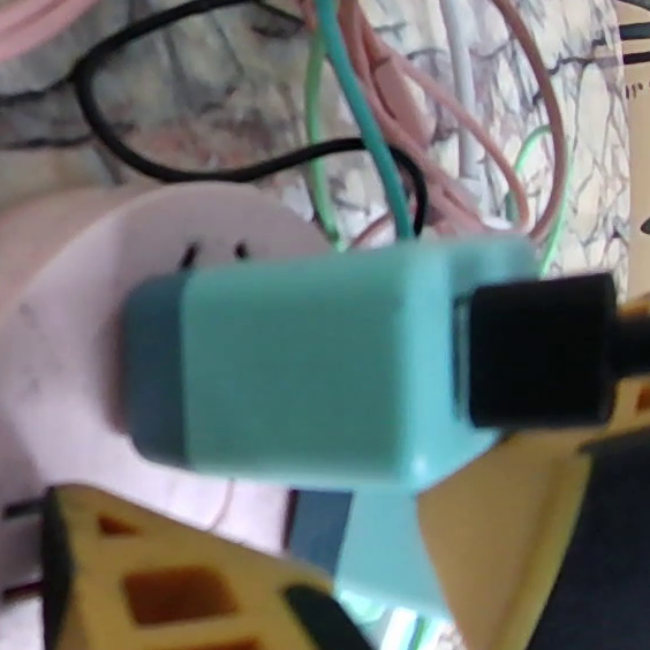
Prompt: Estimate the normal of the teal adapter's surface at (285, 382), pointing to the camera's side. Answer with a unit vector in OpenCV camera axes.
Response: (-0.52, 0.15, -0.84)

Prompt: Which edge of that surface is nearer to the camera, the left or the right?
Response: Right.

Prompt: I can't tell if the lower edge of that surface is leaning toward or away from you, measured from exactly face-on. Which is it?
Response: Away.

